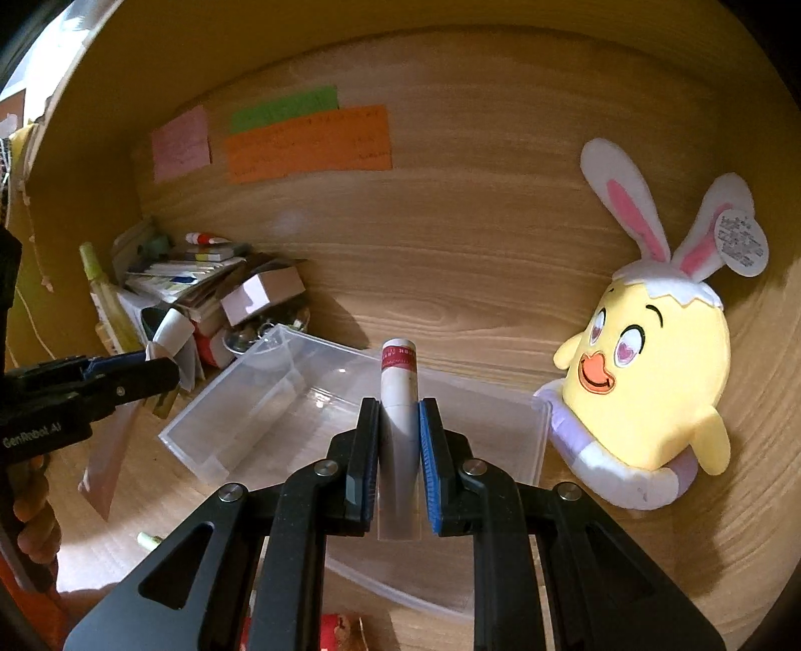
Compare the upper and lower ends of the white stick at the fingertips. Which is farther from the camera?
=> upper
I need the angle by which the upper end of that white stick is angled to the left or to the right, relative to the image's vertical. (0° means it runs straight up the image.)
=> 1° left
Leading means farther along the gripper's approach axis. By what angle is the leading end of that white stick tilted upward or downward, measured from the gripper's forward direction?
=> 39° up
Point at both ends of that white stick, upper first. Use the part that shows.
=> (399, 339) and (400, 540)
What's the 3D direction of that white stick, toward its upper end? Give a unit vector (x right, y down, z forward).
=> x=-0.01, y=-0.80, z=0.61
